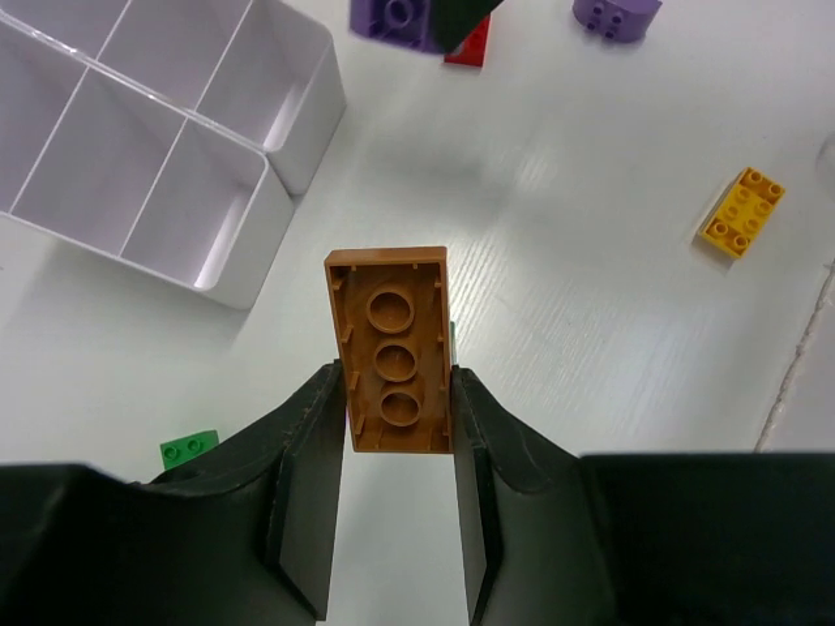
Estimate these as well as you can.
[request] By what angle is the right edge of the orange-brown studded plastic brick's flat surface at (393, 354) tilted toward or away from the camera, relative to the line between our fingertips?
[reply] toward the camera by 7°
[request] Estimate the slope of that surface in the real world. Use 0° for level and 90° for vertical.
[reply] 33°
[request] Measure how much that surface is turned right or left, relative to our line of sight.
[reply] left by 11°
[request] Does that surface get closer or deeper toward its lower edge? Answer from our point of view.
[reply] deeper
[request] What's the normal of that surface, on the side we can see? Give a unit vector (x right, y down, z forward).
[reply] (-0.12, 0.38, -0.92)
